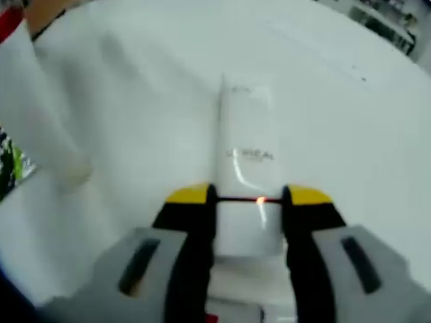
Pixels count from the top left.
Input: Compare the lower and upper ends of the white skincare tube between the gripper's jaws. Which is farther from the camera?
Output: Upper.
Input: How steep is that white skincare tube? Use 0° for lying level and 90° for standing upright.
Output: 3 deg.
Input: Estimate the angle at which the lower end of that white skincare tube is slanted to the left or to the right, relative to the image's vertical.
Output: 0 deg.
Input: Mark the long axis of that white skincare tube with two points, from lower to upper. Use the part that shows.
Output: (x=246, y=257) and (x=247, y=78)
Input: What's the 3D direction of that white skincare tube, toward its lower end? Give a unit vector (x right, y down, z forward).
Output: [-0.11, 0.86, -0.50]
